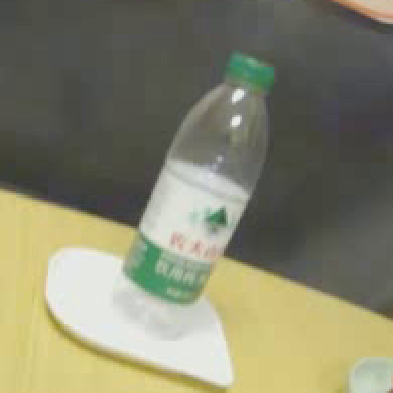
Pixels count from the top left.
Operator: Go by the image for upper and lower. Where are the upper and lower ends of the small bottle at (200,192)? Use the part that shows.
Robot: (251,58) and (139,327)
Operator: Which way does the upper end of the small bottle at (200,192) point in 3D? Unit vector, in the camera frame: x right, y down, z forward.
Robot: x=0.37, y=-0.93, z=-0.08
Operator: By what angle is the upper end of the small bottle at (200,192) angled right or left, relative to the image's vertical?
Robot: 23° right
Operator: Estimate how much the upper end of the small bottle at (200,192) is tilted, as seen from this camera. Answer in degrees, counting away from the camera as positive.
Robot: -4
